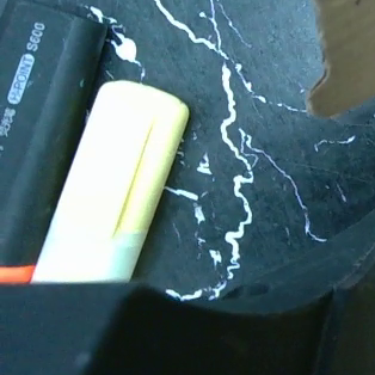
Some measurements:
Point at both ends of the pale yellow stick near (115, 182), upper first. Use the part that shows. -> (153, 87) and (74, 287)
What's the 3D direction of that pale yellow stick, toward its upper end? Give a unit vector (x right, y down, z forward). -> (0.30, -0.92, -0.27)
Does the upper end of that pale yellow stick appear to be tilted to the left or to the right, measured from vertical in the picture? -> right
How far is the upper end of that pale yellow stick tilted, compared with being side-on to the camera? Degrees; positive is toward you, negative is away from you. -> 17
